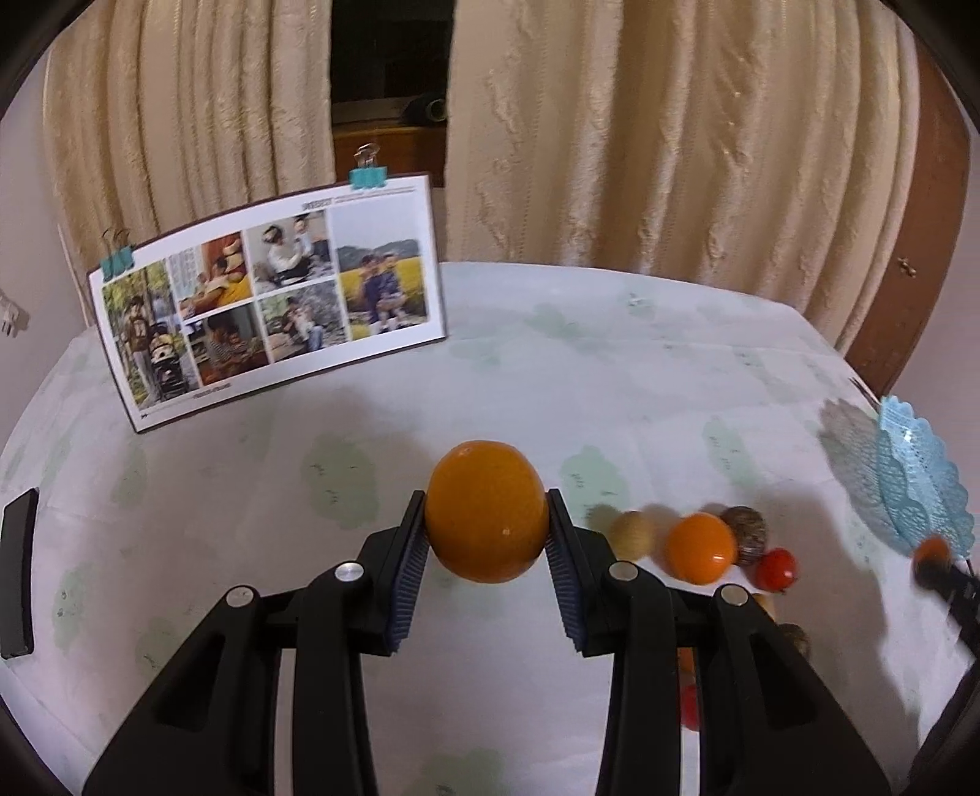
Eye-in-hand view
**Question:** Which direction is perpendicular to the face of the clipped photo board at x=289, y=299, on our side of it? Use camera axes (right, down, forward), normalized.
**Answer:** (0.46, 0.37, -0.80)

